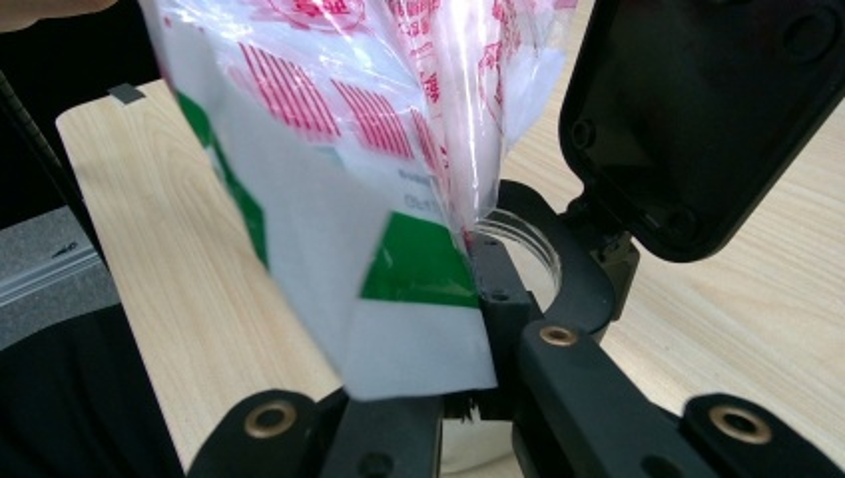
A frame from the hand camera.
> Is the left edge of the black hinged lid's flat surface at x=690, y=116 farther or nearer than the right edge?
Farther.
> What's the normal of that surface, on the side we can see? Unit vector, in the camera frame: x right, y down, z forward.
(-0.95, 0.17, -0.25)
